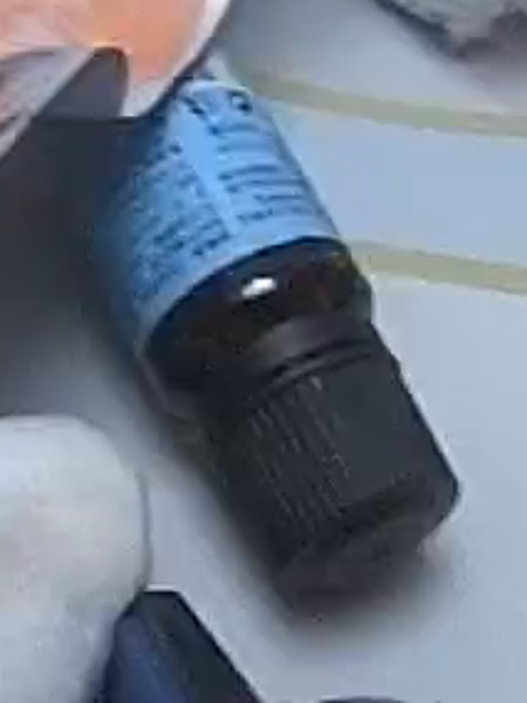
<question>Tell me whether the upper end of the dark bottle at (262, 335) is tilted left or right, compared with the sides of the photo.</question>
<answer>left</answer>
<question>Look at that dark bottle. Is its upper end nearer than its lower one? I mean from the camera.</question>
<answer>no</answer>
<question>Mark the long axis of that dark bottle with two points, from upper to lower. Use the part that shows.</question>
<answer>(143, 96) and (378, 576)</answer>
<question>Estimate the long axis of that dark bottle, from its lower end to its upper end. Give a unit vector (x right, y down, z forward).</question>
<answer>[-0.42, -0.85, 0.30]</answer>
